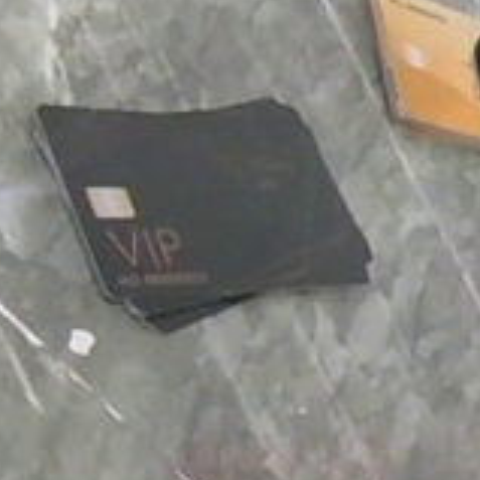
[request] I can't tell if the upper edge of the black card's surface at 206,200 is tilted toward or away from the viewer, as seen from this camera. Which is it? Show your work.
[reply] Normal (right, down, forward): x=0.56, y=-0.45, z=-0.69
Result: away
